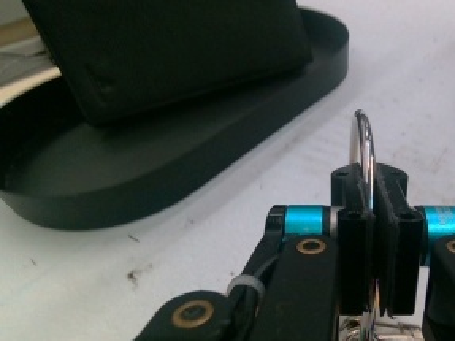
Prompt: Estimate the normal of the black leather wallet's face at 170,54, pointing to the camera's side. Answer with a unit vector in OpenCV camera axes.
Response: (0.21, 0.19, -0.96)

